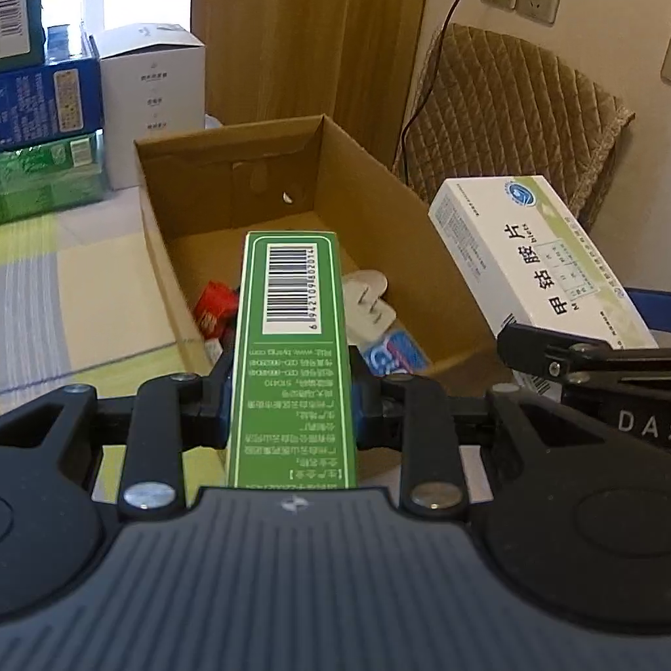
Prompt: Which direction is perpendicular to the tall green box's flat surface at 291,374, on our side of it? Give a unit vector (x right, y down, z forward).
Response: (0.05, -0.61, -0.79)

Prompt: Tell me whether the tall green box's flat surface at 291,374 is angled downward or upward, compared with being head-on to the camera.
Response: Up

